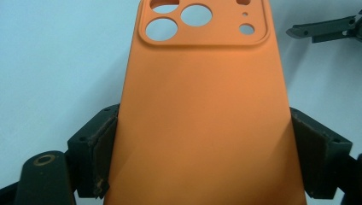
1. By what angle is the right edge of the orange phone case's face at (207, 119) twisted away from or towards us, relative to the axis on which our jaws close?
Towards by 2 degrees
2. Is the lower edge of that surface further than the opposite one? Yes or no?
No
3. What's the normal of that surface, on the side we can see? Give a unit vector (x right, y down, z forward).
[-0.03, -0.32, -0.95]
